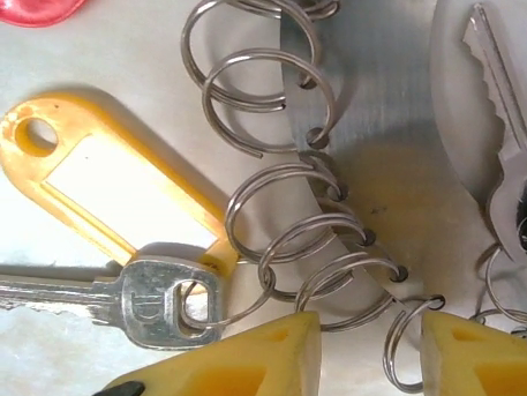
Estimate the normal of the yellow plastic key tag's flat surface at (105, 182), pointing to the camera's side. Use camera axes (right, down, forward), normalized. [-0.05, 0.43, -0.90]
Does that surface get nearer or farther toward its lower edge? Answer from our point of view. Farther.
